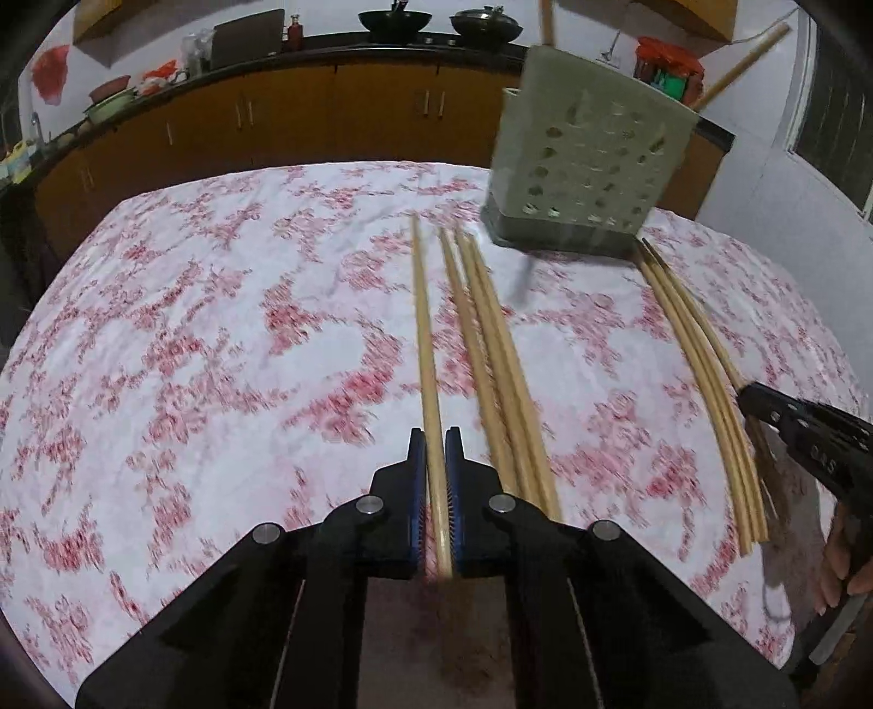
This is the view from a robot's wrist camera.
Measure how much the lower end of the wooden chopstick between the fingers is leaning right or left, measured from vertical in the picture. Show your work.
Ends: lower (447, 578); upper (414, 212)
Result: right by 5°
